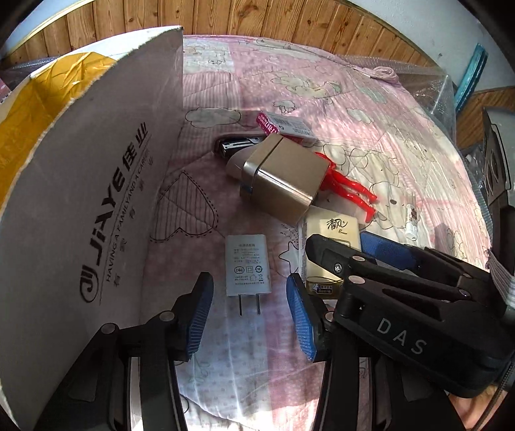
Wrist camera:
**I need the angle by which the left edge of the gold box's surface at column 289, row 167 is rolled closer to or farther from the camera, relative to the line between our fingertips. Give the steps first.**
Normal (right, down, forward): [0.13, -0.39, -0.91]
Line between the fingertips: [1.00, 0.01, 0.05]
Result: 4° closer.

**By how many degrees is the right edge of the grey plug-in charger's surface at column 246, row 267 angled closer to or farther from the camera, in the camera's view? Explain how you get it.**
Normal (right, down, forward): [0.12, -0.45, -0.89]
Result: 4° farther.

